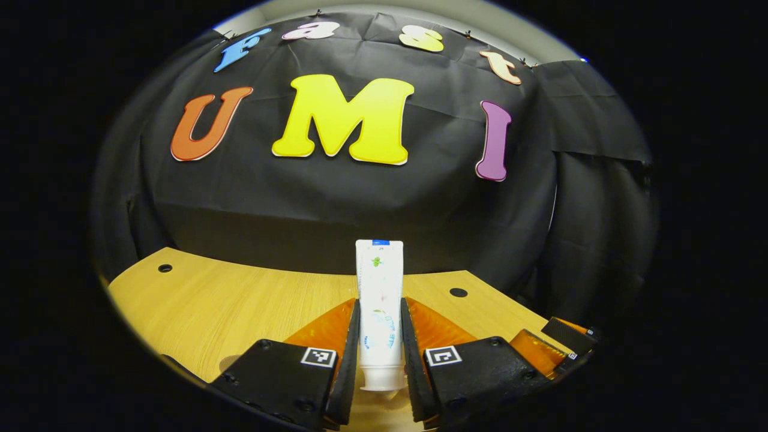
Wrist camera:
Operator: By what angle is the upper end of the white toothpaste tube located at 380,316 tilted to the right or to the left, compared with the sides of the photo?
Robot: 0°
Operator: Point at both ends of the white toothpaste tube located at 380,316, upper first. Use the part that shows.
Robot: 380,239 and 380,391
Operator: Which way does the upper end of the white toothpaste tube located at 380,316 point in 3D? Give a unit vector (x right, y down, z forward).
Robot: x=-0.01, y=-0.84, z=0.54
